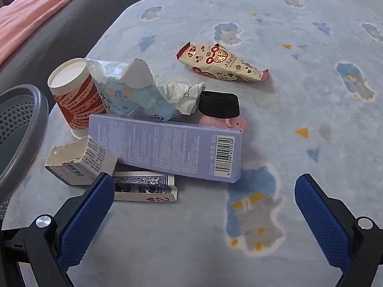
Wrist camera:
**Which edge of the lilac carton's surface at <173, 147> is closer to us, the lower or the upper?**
the upper edge

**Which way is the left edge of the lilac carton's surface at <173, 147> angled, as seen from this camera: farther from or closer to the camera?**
farther from the camera

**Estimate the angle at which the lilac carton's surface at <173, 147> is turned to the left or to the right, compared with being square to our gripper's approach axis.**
to the left by 12°

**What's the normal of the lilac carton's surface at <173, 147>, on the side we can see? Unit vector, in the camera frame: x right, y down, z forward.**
(-0.27, 0.15, -0.95)

